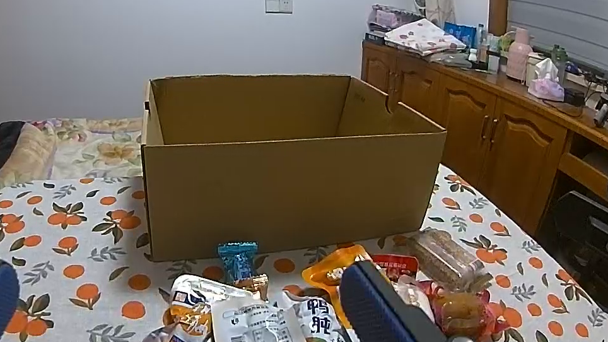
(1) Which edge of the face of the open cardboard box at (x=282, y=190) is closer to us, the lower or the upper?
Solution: Upper.
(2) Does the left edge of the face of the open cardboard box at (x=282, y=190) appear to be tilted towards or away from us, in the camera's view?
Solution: Towards.
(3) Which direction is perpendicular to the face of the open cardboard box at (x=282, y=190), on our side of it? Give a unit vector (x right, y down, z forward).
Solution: [0.34, 0.49, -0.80]
